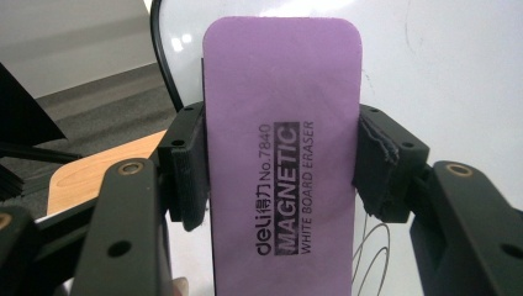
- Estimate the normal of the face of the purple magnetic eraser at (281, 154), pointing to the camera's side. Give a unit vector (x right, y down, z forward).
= [0.09, 0.13, -0.99]
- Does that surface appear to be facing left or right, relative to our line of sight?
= Right.
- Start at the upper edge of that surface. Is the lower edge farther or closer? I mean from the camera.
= Farther.
